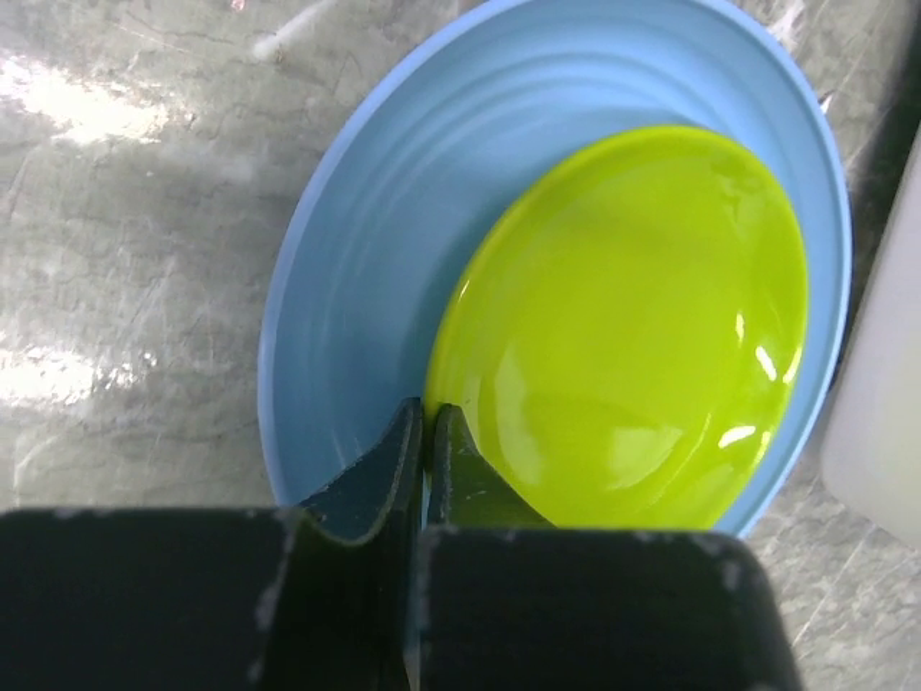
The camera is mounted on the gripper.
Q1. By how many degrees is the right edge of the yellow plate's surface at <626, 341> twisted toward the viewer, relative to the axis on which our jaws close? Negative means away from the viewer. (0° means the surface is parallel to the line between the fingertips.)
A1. -23

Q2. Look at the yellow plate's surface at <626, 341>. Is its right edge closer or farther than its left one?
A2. farther

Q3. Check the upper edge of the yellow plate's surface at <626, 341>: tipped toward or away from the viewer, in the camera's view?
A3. toward

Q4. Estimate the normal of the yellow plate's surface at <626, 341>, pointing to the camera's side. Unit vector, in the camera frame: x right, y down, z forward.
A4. [0.38, 0.28, -0.88]

